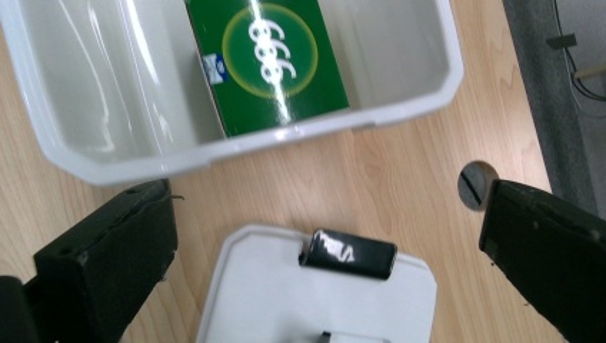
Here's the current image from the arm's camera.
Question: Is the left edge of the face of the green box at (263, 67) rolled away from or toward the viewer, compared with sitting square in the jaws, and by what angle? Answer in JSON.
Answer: {"direction": "toward", "degrees": 11}

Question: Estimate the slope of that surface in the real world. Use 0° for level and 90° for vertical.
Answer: 3 degrees

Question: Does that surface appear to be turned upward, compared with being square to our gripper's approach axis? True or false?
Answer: true

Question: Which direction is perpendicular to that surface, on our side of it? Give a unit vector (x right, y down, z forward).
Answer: x=0.20, y=-0.01, z=-0.98

